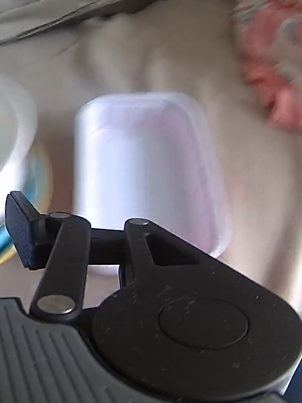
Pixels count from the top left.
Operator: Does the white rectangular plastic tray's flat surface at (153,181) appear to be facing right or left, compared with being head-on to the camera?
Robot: Right.
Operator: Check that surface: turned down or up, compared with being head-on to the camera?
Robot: Up.
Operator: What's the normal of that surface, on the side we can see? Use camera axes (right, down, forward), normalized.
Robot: (0.24, -0.54, -0.81)
